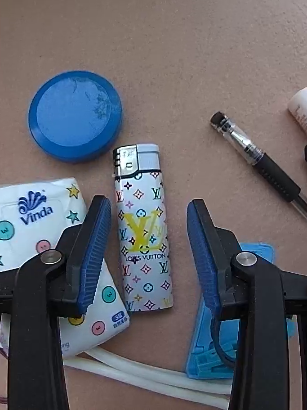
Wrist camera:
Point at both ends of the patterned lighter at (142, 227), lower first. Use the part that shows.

(150, 310) and (136, 144)

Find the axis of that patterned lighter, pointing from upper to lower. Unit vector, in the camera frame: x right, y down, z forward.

(0.09, 0.99, -0.09)

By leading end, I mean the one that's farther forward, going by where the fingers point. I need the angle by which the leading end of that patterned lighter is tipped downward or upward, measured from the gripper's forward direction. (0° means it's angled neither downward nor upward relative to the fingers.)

54° upward

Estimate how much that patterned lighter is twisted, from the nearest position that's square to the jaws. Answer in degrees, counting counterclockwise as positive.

6

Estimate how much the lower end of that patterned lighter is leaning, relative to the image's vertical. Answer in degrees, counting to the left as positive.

-5

